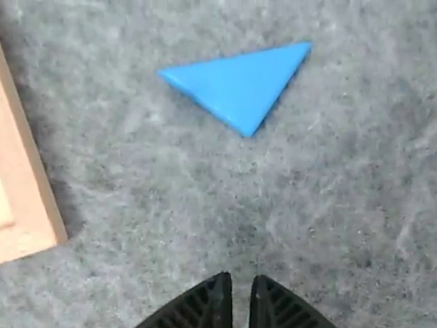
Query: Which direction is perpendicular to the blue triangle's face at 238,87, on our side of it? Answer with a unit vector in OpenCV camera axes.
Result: x=-0.02, y=-0.05, z=-1.00
